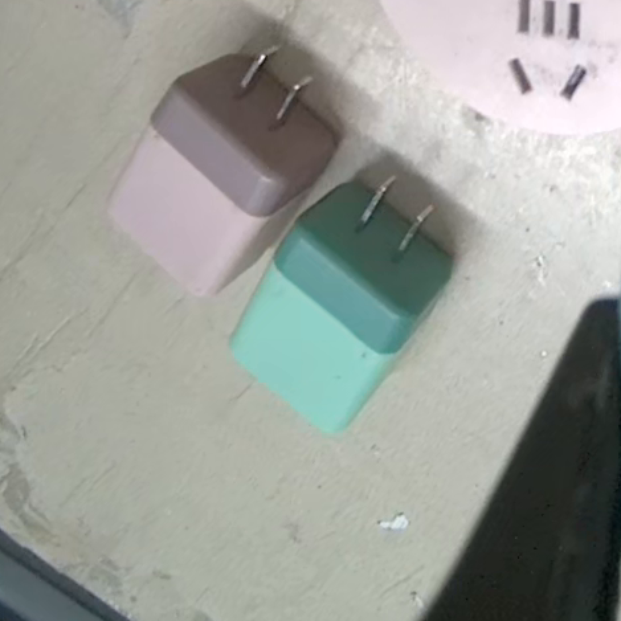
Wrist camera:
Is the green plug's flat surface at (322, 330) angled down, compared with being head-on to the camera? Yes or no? Yes
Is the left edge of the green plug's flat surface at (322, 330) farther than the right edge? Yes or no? Yes
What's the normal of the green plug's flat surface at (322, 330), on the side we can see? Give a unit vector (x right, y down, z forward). x=-0.54, y=0.47, z=-0.70
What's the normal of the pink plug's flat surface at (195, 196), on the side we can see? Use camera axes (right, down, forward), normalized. x=-0.54, y=0.48, z=-0.69
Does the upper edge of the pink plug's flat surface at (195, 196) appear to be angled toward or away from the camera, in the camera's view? Toward the camera
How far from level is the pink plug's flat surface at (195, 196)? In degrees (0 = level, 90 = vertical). 2 degrees
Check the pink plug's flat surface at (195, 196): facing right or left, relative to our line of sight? Left
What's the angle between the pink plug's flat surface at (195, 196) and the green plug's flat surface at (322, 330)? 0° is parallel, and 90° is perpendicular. 1 degree
